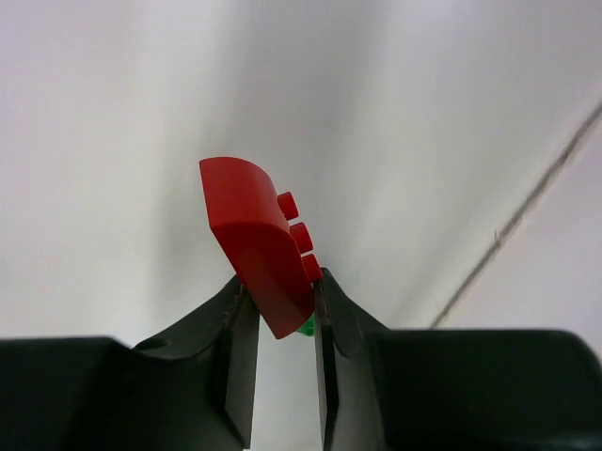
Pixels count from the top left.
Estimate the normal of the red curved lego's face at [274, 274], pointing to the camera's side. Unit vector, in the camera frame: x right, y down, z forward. [0.29, 0.71, -0.64]
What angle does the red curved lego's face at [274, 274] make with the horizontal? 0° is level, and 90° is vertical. 18 degrees
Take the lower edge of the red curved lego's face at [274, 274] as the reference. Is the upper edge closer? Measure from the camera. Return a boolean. true
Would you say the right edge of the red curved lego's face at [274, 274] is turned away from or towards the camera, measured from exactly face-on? away
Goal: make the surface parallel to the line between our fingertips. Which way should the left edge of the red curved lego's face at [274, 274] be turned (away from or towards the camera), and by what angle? turn it away from the camera by 17 degrees
